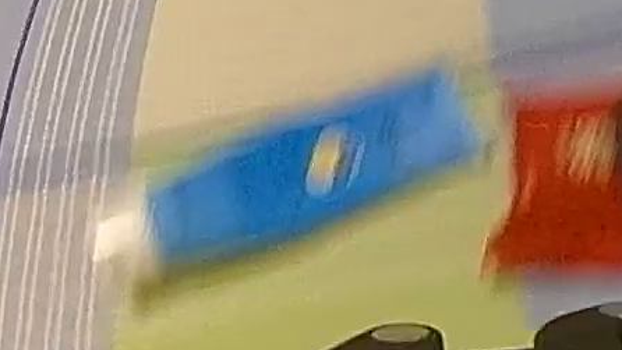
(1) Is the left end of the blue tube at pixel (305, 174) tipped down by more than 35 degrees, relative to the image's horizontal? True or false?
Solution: false
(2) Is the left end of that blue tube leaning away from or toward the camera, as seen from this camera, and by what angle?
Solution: toward the camera by 5 degrees
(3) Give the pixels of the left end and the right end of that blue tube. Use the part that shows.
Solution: (141, 243) and (472, 106)
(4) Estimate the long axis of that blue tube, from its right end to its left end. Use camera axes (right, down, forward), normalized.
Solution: [-0.92, 0.37, -0.08]
